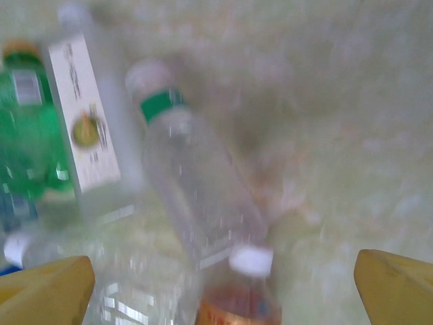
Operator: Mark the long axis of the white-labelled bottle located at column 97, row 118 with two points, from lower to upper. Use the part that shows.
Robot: column 118, row 216 and column 73, row 2
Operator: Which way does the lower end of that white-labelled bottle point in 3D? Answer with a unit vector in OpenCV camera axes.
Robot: x=0.29, y=0.94, z=-0.20
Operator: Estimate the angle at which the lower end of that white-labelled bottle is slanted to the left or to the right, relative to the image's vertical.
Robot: 12 deg to the right
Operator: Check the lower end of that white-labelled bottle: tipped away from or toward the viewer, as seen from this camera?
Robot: Toward the viewer
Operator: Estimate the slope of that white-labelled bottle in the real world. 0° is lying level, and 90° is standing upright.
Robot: 0 deg
